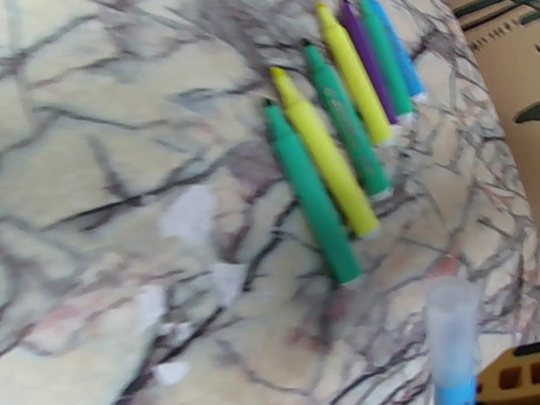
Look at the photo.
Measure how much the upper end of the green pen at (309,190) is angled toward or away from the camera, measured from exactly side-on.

5 degrees toward

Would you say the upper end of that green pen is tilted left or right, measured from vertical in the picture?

left

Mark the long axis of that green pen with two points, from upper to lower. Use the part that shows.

(266,98) and (353,281)

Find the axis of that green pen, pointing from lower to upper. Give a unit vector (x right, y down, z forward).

x=-0.44, y=-0.90, z=-0.07

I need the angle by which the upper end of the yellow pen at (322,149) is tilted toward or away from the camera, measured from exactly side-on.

6 degrees toward

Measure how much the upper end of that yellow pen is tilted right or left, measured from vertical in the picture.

30 degrees left

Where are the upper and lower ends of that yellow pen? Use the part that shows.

(273,66) and (370,233)

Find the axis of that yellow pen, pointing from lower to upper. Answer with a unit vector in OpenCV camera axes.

x=-0.52, y=-0.84, z=-0.14

